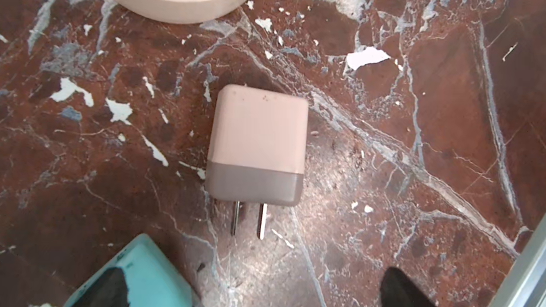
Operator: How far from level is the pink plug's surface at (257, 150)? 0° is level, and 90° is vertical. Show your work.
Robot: Normal (right, down, forward): x=0.29, y=0.03, z=-0.96
Up: x=0.30, y=0.06, z=-0.95
Result: 2°
